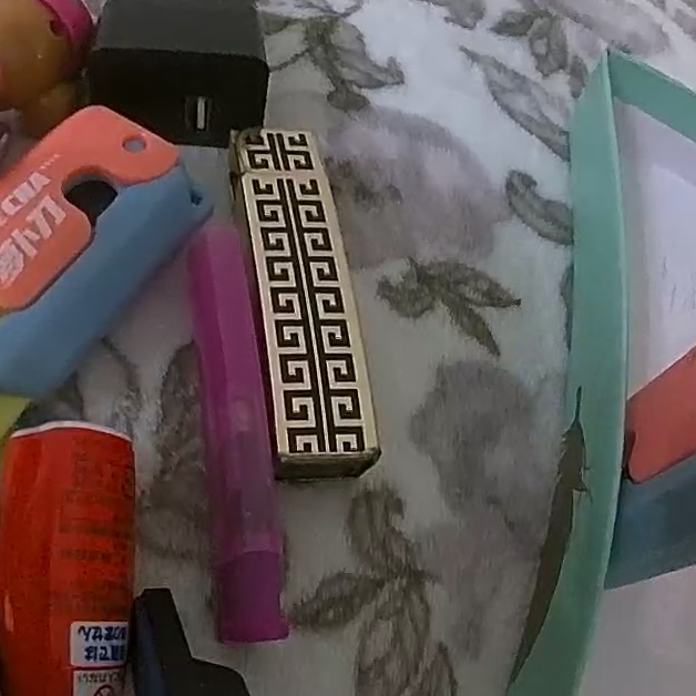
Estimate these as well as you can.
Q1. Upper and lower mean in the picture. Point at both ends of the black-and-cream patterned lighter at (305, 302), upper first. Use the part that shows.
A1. (266, 128) and (333, 478)

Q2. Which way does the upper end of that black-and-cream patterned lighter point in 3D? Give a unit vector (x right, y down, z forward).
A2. x=-0.17, y=-0.90, z=0.40

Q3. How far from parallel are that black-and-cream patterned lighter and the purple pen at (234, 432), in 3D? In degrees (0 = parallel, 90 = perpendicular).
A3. 1°

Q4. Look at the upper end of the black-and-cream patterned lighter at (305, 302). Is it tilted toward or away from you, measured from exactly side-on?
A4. away

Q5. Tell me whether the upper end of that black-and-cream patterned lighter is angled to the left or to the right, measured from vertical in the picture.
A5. left

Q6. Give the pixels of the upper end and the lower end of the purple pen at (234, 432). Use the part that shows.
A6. (208, 223) and (248, 642)

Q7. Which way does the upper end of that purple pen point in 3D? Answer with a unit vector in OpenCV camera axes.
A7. x=-0.17, y=-0.89, z=0.42

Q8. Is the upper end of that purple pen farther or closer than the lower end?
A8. farther

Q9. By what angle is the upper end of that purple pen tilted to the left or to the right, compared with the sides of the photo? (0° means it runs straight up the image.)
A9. left by 5°

